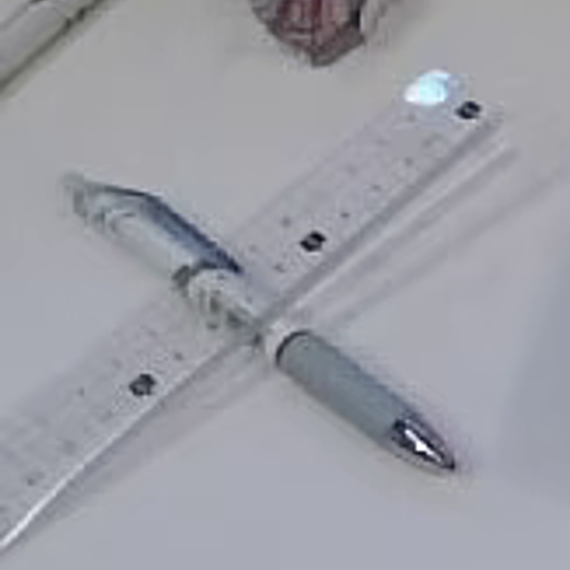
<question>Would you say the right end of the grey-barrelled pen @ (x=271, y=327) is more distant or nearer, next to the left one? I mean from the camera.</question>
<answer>nearer</answer>
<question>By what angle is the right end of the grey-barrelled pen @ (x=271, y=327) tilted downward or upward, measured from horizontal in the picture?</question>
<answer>downward by 39 degrees</answer>
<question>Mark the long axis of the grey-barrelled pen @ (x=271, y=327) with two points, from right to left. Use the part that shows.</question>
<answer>(x=451, y=472) and (x=75, y=170)</answer>
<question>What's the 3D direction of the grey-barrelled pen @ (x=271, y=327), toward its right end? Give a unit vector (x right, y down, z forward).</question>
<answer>(0.54, 0.47, -0.70)</answer>
